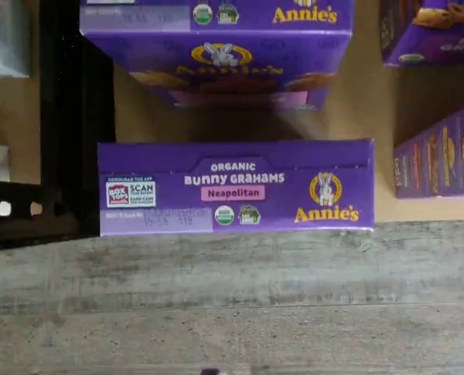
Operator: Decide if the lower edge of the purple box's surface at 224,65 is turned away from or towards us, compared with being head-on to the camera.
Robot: away
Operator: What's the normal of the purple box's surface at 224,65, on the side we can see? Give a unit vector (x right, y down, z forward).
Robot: x=-0.01, y=1.00, z=-0.05
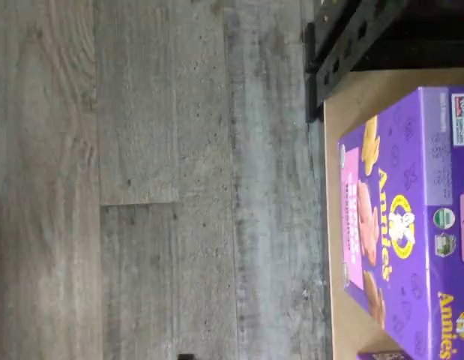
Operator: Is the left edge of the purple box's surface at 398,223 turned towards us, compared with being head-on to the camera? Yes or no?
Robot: no
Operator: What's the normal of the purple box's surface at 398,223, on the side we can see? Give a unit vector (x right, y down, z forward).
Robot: x=-1.00, y=0.03, z=0.01
